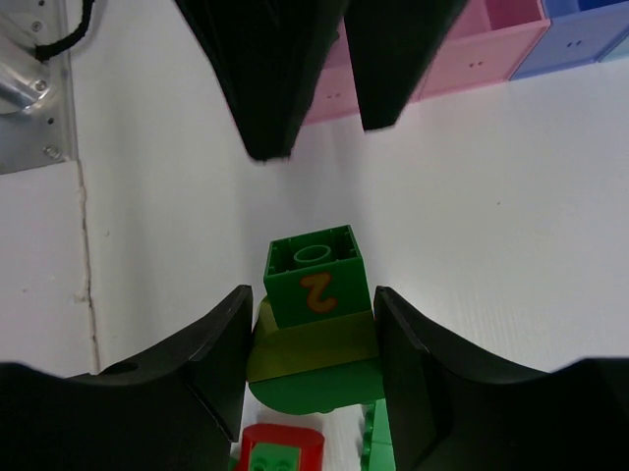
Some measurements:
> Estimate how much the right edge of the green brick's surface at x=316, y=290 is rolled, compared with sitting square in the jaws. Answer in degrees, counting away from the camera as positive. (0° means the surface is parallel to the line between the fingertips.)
3
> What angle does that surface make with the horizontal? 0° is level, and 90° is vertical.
34°
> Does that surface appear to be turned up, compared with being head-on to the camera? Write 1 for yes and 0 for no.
0
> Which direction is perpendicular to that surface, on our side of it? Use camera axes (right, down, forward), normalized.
x=0.05, y=0.43, z=-0.90
